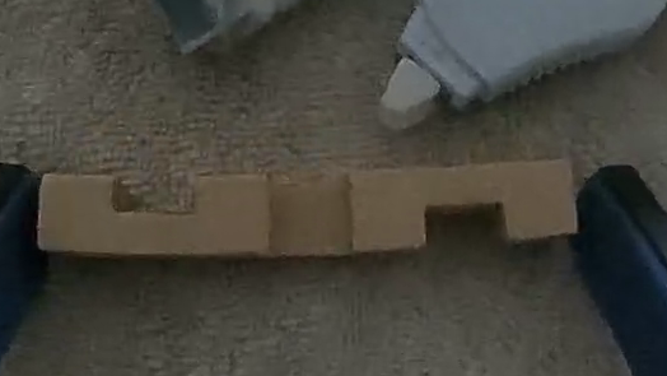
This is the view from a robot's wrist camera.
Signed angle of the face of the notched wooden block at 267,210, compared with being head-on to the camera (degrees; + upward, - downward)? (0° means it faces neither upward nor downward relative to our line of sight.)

13

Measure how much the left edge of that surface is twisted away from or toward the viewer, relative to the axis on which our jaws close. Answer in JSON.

{"direction": "toward", "degrees": 1}

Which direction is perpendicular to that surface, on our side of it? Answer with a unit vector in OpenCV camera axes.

(0.04, -0.25, -0.97)

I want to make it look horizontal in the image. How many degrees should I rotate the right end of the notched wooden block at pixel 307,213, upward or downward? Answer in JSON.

{"turn": "down", "degrees": 5}

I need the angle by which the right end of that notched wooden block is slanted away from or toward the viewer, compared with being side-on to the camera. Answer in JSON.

{"direction": "none", "degrees": 0}

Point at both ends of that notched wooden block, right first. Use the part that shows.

575,179 and 37,227

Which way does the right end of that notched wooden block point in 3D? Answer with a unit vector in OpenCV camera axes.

(0.99, -0.10, 0.04)

